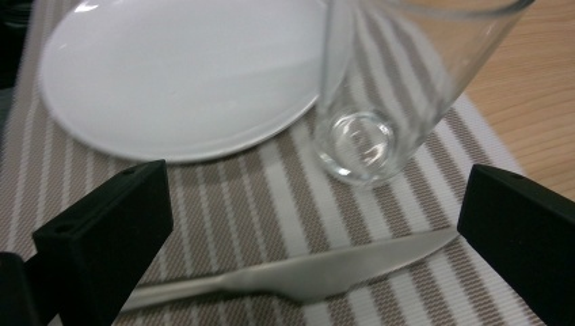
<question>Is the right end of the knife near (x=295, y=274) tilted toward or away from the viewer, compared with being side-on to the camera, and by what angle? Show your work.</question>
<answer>Ends: right (x=462, y=246); left (x=122, y=301)
Axis, left to right (right, down, forward): x=0.99, y=-0.12, z=0.09
Result: 5 deg away from the viewer</answer>
